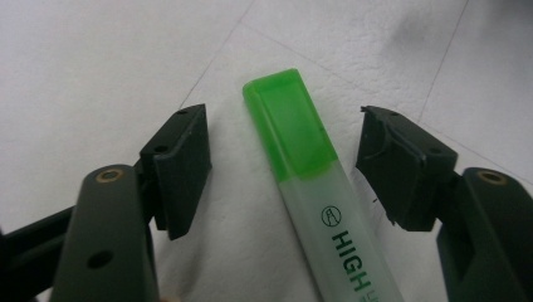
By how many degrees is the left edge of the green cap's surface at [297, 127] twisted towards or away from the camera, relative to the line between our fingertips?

towards the camera by 7 degrees

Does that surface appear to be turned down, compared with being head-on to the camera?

no

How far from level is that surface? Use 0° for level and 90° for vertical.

0 degrees

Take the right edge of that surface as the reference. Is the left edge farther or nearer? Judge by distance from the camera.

nearer

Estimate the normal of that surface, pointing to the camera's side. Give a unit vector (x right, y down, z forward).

[0.12, -0.23, -0.97]

